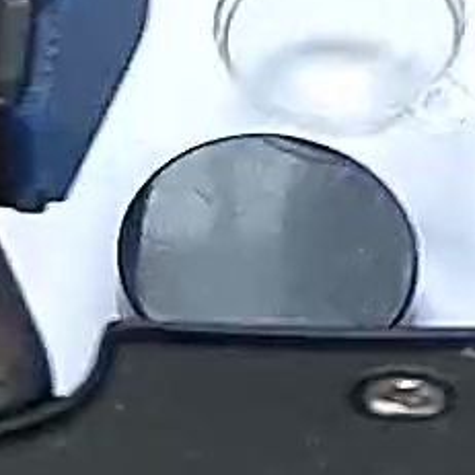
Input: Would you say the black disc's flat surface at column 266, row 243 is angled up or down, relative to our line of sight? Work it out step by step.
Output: Normal (right, down, forward): [0.02, -0.51, -0.86]
Result: Up.
